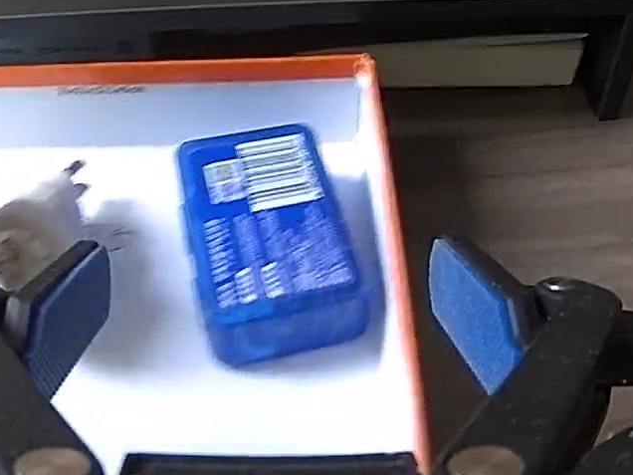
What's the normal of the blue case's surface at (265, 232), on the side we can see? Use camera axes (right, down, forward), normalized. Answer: (0.00, -0.60, -0.80)
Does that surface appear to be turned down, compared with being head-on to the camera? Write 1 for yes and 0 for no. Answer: 0
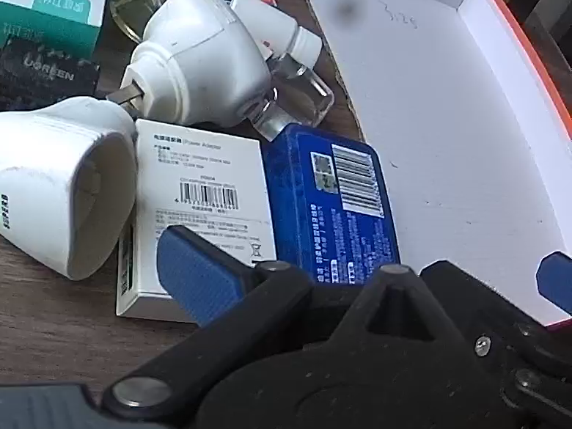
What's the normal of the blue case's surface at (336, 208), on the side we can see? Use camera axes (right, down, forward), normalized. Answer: (0.50, -0.49, -0.71)
